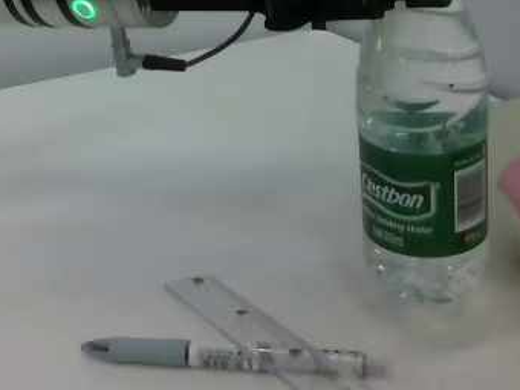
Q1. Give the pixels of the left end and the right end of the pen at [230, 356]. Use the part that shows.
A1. [81, 348] and [381, 366]

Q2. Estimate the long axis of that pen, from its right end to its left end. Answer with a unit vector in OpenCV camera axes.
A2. x=-0.99, y=-0.02, z=0.14

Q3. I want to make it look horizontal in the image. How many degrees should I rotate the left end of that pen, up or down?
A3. turn it down by 3°

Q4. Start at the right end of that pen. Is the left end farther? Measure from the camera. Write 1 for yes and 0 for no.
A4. 1

